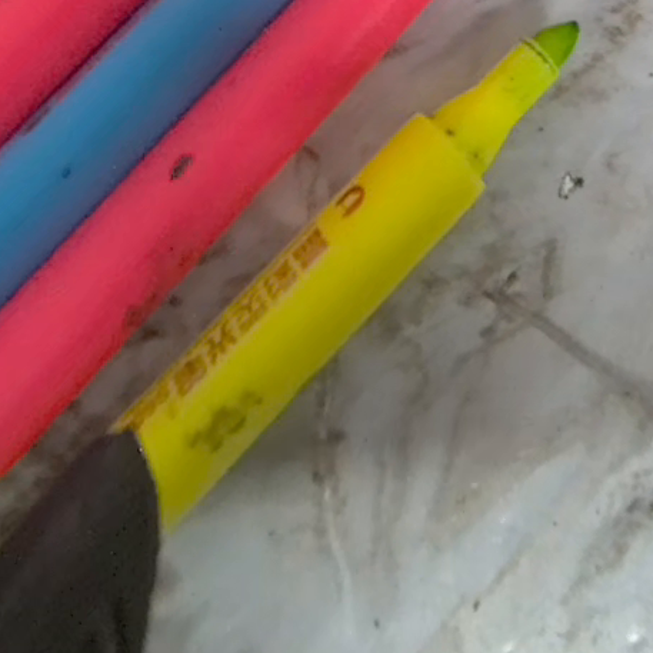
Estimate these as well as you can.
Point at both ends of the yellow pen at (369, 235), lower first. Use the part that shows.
(135, 489) and (568, 18)
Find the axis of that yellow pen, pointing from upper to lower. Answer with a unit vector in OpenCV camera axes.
(-0.71, 0.69, 0.10)
